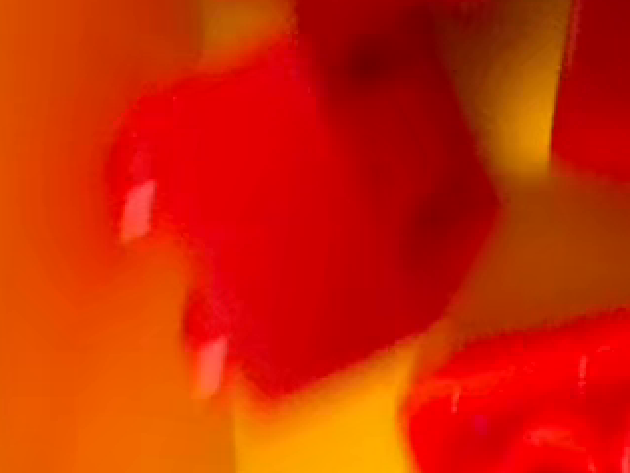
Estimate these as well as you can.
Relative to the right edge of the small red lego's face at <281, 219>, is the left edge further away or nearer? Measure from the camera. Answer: nearer
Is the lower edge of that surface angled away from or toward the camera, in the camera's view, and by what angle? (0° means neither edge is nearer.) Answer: 2° toward the camera
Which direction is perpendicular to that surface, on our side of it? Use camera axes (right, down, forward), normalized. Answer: [0.33, -0.02, -0.94]
